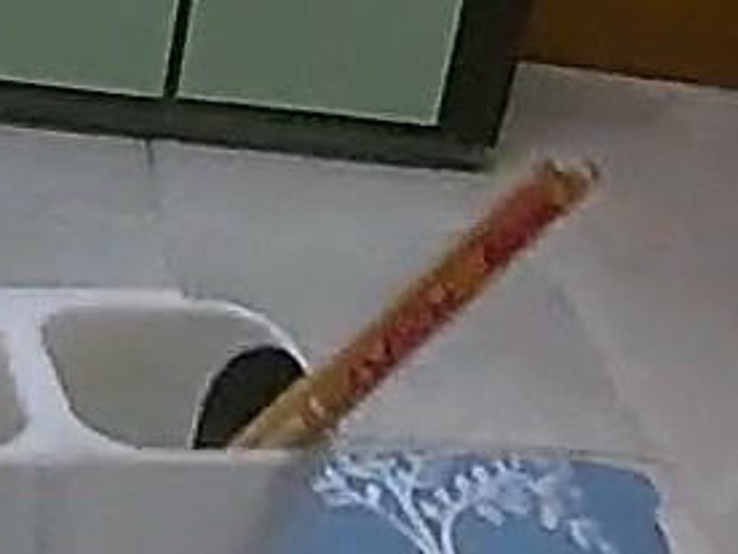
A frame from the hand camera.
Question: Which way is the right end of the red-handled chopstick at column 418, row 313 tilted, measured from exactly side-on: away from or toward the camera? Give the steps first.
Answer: Ends: right column 581, row 158; left column 249, row 464
Axis, left to right (right, down, forward): (0.63, -0.60, -0.49)
Result: Toward.

